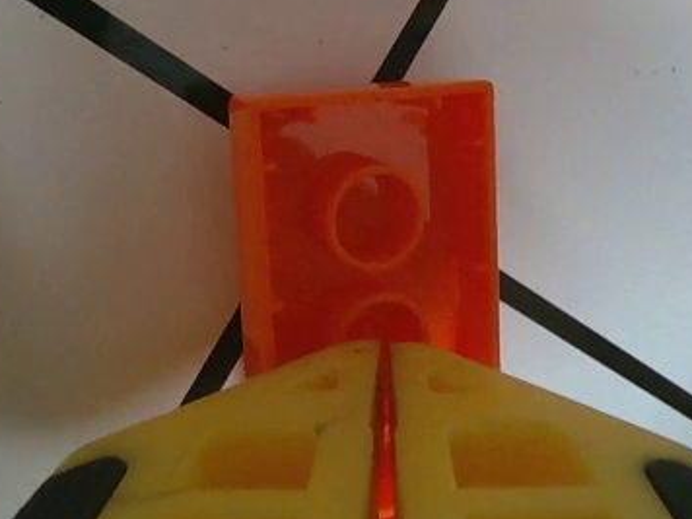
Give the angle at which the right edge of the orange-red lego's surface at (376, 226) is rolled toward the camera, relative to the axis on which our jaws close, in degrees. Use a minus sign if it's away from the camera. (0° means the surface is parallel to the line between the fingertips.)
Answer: -22
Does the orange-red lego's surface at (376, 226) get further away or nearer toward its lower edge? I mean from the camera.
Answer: Further away
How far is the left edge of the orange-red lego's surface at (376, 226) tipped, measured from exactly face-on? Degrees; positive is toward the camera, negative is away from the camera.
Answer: 23
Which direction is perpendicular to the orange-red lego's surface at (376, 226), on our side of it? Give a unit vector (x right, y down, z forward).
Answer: [0.34, 0.26, -0.90]
